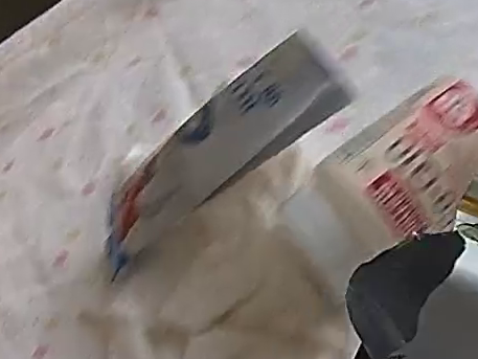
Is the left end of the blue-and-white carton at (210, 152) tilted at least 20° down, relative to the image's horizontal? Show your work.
Ends: left (94, 252); right (331, 58)
Result: yep

